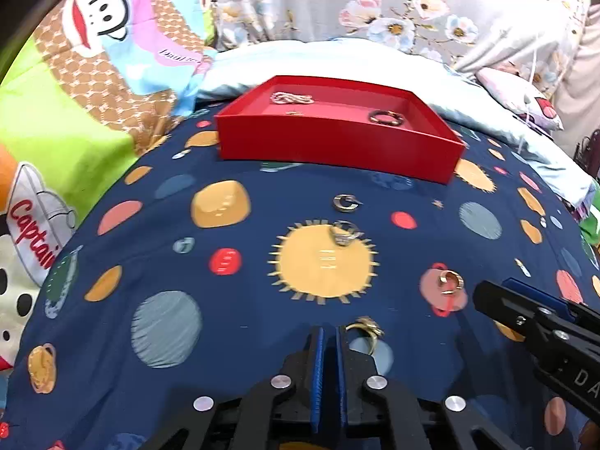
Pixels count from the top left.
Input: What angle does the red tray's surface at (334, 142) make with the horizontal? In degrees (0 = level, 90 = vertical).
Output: 90 degrees
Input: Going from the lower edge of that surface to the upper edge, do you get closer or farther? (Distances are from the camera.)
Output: Closer
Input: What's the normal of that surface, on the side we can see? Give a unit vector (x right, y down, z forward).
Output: (-0.13, 0.69, -0.71)
